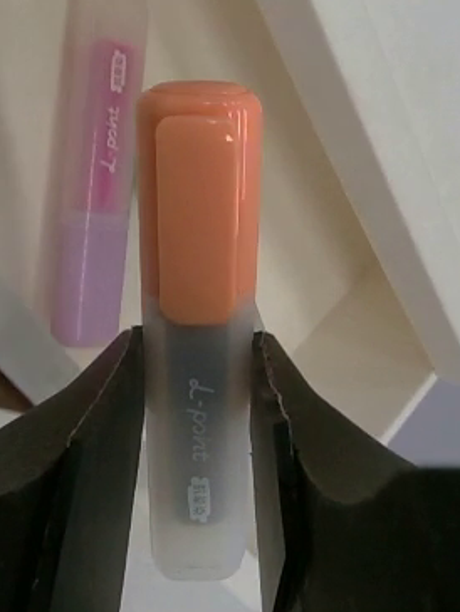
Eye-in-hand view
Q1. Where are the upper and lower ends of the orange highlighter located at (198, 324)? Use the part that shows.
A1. (198, 82) and (198, 579)

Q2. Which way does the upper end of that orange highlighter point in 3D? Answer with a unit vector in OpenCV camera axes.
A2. [0.02, -0.90, -0.44]

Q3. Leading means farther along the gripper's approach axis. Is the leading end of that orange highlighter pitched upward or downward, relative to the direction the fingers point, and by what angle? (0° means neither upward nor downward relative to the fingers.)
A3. up by 62 degrees

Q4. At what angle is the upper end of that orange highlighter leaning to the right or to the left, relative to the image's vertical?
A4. 0 degrees

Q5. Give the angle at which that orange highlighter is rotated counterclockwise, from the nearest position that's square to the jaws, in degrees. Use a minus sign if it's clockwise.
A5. -1

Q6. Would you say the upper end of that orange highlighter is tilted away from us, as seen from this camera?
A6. no

